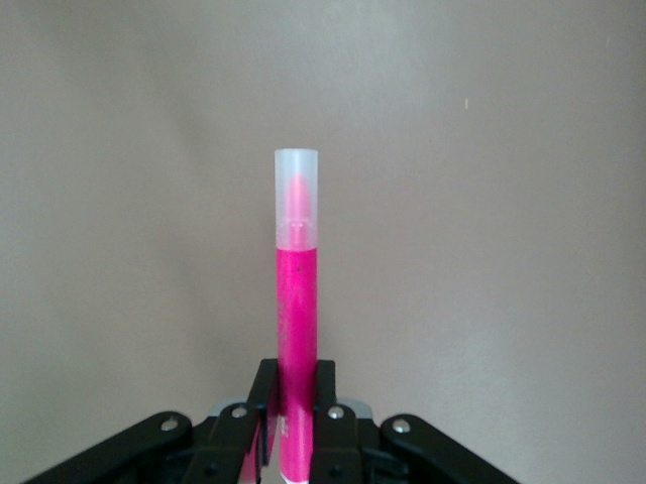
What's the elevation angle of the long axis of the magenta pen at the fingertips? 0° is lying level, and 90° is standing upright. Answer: 5°
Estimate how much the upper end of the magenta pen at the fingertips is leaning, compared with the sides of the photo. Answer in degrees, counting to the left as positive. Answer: -1
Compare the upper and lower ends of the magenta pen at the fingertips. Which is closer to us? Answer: upper
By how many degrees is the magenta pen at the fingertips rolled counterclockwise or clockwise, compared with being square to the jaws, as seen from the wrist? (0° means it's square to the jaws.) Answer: CW by 2°
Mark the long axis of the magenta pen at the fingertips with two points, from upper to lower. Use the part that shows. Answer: (299, 149) and (294, 483)
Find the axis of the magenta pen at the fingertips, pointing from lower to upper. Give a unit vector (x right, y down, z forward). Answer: x=0.02, y=-0.99, z=-0.10
